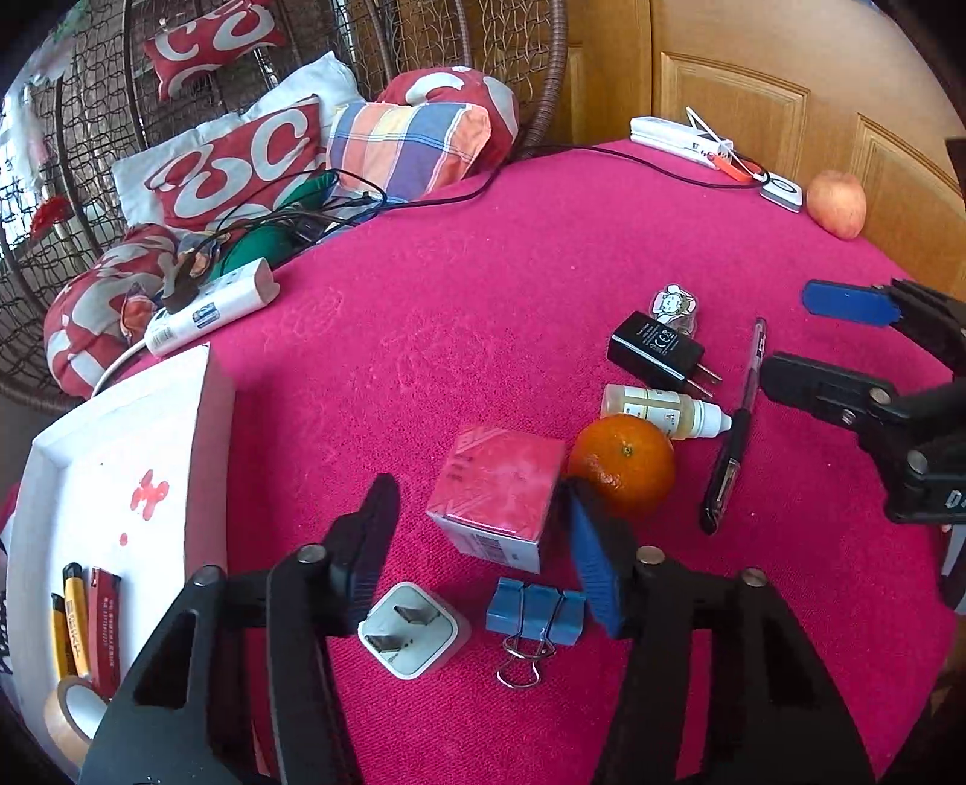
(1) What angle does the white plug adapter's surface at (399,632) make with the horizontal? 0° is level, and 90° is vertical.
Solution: 2°
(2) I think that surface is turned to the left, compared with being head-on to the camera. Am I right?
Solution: yes
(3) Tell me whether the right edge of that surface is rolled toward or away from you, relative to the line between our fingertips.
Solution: toward me
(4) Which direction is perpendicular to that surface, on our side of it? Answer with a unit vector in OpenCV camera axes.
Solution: (-0.12, -0.57, -0.81)
